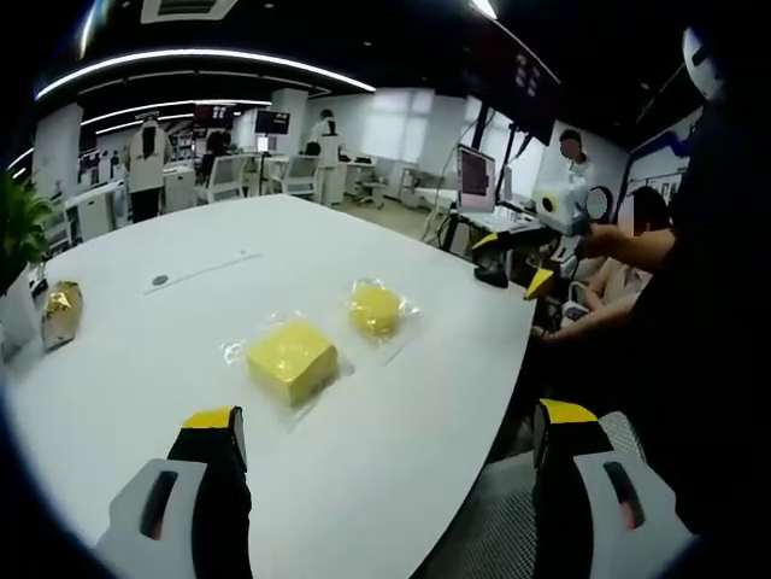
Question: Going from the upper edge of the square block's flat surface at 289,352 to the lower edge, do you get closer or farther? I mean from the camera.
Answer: closer

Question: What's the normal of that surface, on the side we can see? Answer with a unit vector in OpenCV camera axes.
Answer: x=0.18, y=-0.84, z=-0.51

